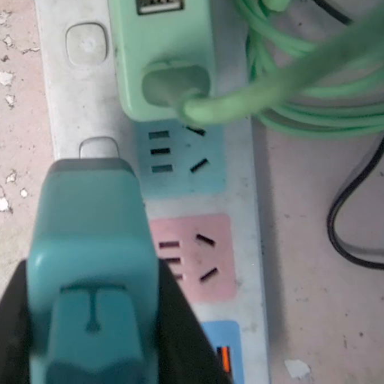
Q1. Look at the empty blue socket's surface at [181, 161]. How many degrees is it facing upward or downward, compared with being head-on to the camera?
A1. downward by 20 deg

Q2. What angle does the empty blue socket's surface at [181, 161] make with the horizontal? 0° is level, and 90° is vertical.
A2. 3 deg

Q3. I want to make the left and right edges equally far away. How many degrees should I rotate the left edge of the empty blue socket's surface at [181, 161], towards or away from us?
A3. turn it away from us by 14 deg

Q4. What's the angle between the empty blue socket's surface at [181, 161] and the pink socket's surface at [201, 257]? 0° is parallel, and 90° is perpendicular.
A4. 2 deg

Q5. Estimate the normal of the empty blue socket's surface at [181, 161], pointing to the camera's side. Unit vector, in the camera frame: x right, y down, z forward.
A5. [0.24, 0.40, -0.88]

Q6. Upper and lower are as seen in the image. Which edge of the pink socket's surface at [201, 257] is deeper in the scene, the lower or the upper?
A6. the lower edge

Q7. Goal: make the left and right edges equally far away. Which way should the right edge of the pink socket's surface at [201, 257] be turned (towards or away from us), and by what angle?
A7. turn it towards us by 18 deg

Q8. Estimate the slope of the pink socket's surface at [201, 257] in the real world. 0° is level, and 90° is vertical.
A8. 4 deg

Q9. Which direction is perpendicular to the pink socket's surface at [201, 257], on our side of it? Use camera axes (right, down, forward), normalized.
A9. [0.27, 0.39, -0.88]

